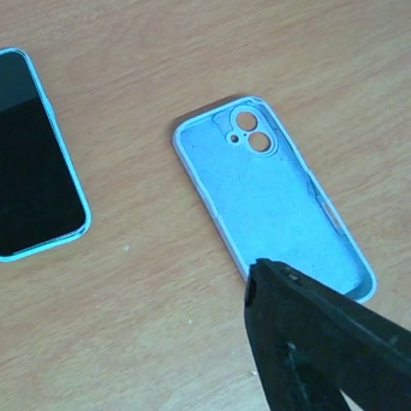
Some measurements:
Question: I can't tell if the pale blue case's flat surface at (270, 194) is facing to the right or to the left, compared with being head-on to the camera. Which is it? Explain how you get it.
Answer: Normal (right, down, forward): (0.31, -0.18, -0.93)
Result: right

